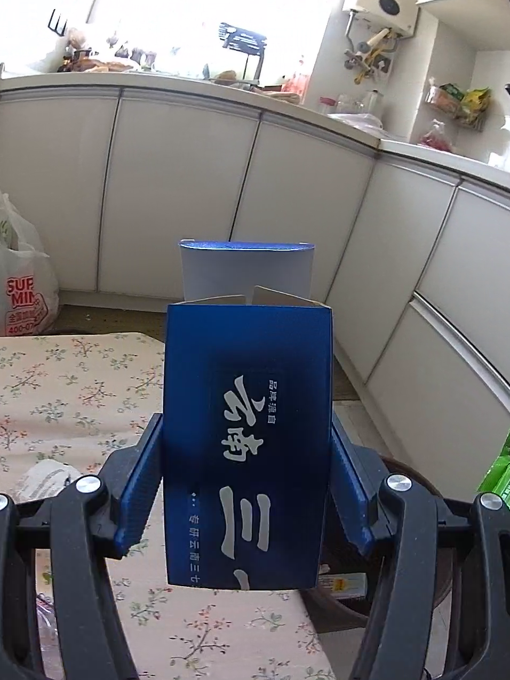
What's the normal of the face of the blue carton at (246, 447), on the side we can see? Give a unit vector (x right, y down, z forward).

[0.01, -0.11, -0.99]

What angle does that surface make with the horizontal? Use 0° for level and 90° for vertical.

51°

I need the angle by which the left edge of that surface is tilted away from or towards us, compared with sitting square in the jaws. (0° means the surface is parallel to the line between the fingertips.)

away by 2°

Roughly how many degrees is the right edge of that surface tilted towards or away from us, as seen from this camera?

towards by 1°

